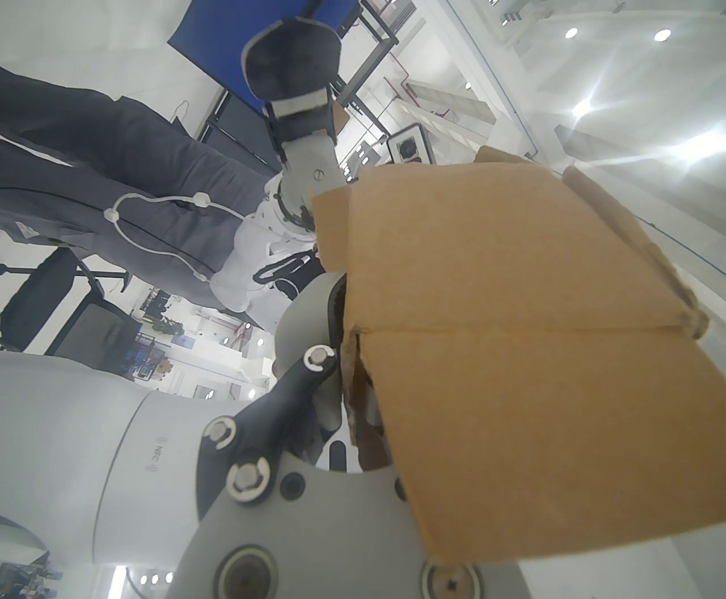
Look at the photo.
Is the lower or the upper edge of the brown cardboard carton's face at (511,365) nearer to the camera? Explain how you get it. Normal (right, down, forward): (0.03, -0.54, -0.84)
Result: the lower edge
